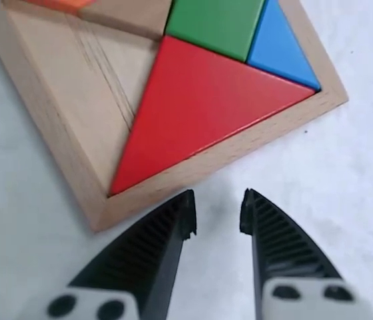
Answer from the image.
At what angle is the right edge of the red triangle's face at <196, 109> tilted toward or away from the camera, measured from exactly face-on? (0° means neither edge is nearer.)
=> Away from the camera by 2 degrees.
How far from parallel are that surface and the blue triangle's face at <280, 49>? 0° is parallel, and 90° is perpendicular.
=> 4 degrees.
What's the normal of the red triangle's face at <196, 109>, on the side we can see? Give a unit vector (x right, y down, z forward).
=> (0.00, 0.02, -1.00)
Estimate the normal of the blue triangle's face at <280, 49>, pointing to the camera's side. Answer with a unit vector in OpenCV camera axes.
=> (0.05, -0.02, -1.00)
